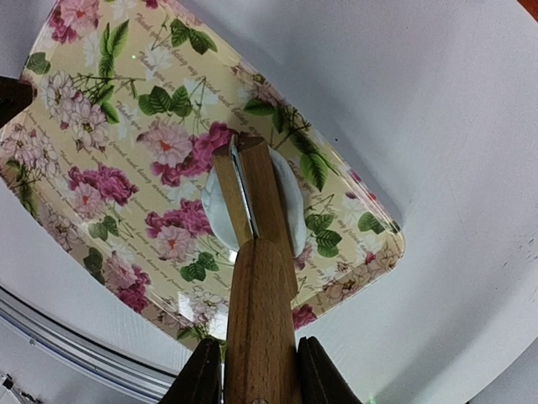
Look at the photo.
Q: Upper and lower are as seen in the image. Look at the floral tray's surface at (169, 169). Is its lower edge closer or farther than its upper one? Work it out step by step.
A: Normal (right, down, forward): x=-0.09, y=0.41, z=-0.91
Result: Farther
